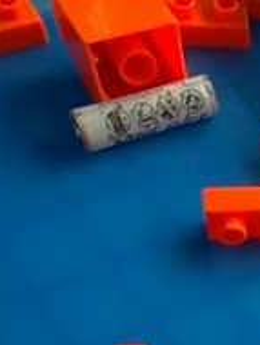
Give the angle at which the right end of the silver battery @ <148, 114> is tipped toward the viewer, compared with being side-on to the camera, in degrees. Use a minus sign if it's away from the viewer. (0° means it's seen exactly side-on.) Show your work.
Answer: Ends: right <215, 94>; left <79, 134>
Axis, left to right (right, down, forward): (0.92, -0.36, 0.16)
Result: -12
